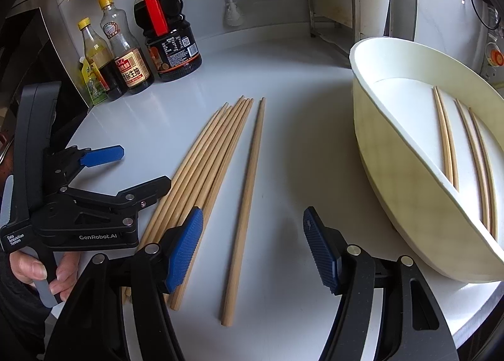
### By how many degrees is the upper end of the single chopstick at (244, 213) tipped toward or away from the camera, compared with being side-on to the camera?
away from the camera by 33 degrees

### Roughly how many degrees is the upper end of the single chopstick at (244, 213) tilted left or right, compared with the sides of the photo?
right by 9 degrees

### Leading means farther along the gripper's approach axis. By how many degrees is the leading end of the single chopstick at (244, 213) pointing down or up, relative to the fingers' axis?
up by 38 degrees

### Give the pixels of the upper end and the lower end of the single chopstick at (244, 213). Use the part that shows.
(263, 97) and (226, 326)

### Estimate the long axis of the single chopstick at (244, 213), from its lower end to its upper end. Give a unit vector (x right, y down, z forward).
x=0.13, y=-0.84, z=0.53

